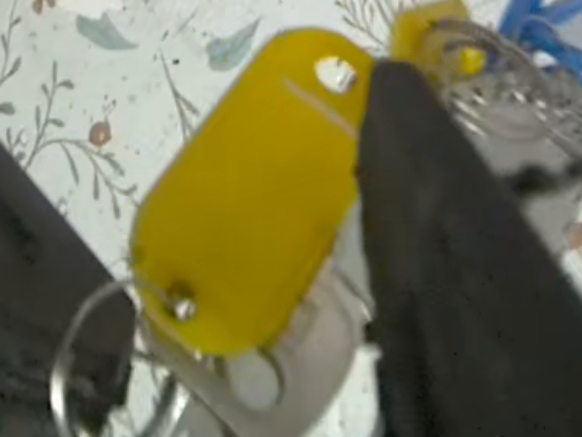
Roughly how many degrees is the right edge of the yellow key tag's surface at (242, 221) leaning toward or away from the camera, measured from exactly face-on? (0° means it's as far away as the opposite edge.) 10 degrees toward the camera
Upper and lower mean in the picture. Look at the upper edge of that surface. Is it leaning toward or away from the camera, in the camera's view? away from the camera
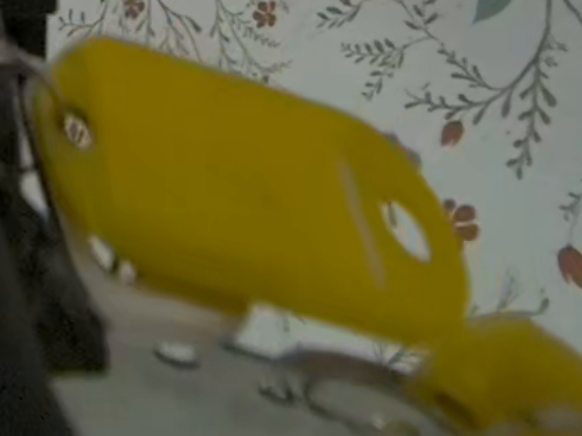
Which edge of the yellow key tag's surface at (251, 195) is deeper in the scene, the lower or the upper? the upper edge
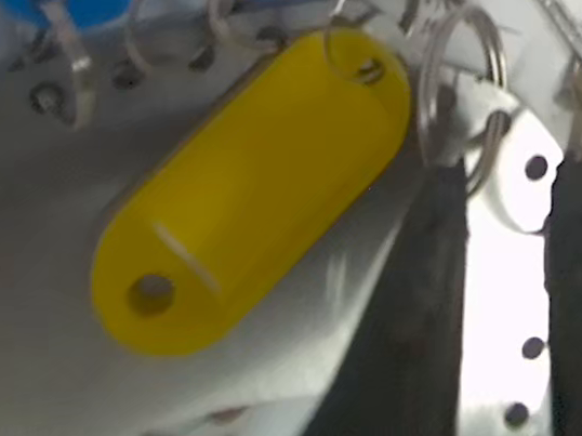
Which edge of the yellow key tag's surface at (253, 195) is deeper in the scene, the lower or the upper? the lower edge
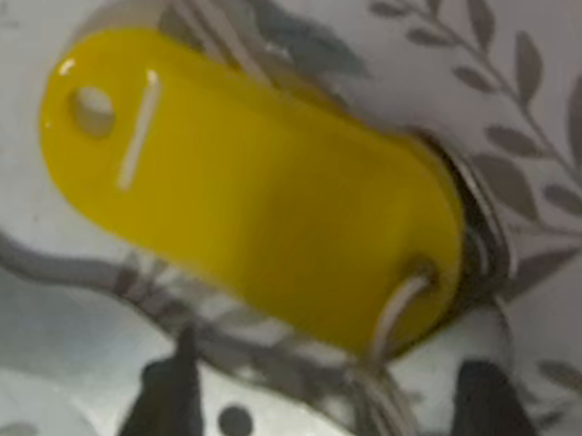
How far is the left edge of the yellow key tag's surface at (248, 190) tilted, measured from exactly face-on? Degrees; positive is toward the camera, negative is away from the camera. -15
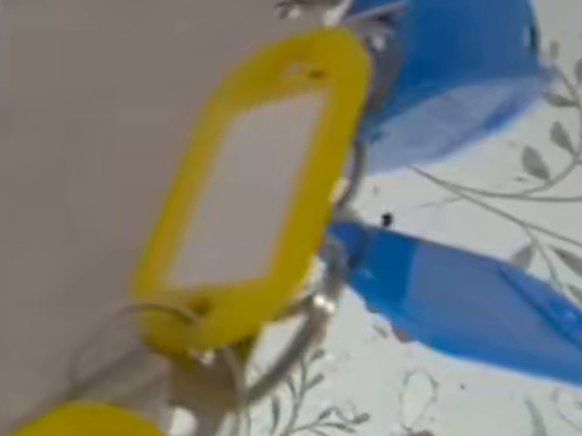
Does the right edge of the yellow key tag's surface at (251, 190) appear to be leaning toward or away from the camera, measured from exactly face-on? toward the camera
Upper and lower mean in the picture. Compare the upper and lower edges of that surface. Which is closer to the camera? the lower edge
